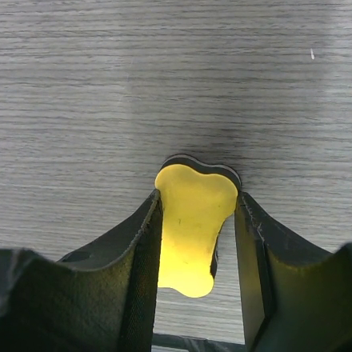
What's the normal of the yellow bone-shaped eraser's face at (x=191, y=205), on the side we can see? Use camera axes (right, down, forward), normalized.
x=-0.20, y=0.28, z=-0.94
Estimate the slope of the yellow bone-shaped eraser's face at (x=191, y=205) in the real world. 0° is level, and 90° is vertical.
9°
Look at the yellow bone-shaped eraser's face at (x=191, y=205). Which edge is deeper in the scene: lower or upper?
Lower
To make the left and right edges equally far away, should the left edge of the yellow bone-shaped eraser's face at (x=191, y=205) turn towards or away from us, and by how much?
Turn it towards us by 10°
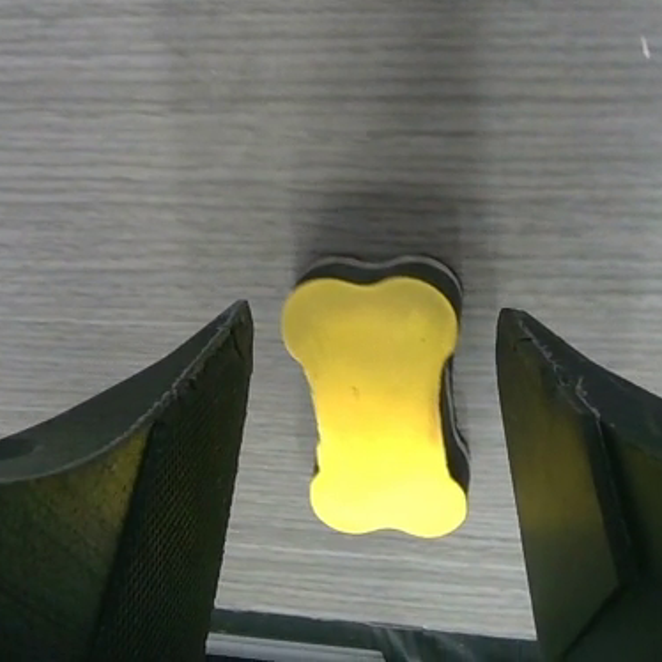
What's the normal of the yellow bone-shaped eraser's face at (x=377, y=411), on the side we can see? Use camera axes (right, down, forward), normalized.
x=-0.20, y=0.48, z=-0.86
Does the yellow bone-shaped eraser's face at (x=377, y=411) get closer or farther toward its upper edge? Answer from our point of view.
Closer
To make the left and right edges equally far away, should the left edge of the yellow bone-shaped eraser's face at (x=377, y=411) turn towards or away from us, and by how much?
Turn it towards us by 10°
